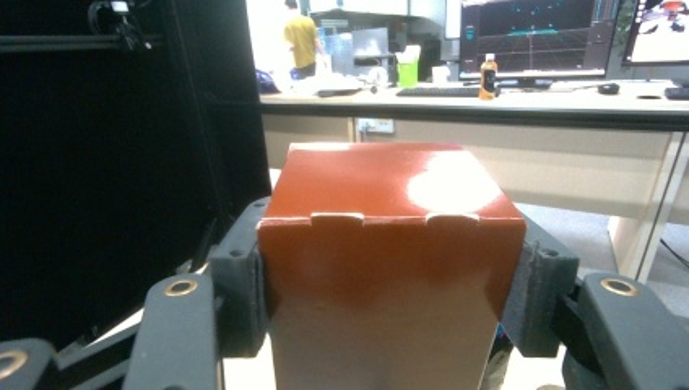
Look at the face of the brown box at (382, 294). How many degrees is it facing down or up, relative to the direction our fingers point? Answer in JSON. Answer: {"direction": "down", "degrees": 7}
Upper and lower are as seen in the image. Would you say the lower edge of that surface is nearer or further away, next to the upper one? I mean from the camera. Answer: Further away.
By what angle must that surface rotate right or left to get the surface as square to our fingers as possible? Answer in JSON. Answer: {"turn": "left", "degrees": 2}
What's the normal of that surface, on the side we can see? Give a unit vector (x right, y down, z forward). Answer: [0.04, 0.42, -0.91]
